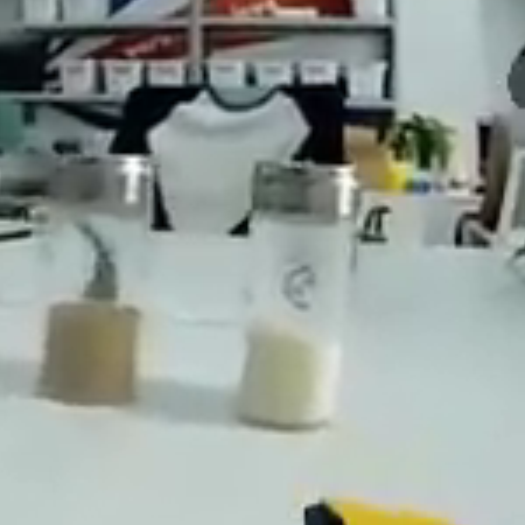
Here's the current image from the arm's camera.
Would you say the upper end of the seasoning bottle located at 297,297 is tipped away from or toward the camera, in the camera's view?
toward
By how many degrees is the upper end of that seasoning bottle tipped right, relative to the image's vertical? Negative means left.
4
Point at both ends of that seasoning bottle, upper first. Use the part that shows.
301,167 and 285,427
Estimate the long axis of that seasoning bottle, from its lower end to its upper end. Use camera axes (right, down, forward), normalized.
x=0.03, y=-0.99, z=-0.15
